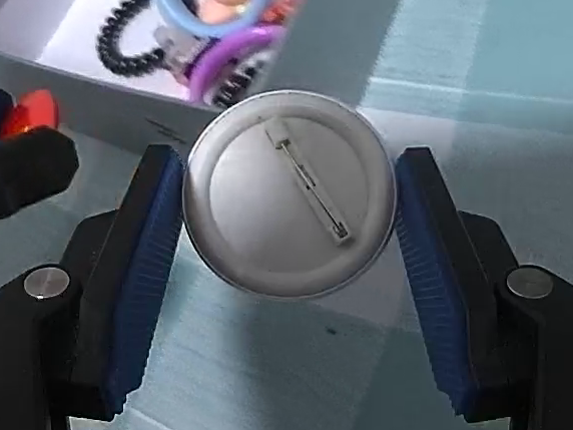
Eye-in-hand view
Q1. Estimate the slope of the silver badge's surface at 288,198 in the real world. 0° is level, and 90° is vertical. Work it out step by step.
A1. Normal (right, down, forward): x=-0.08, y=-0.13, z=-0.99
Up: x=-0.35, y=-0.35, z=-0.87
Result: 21 deg

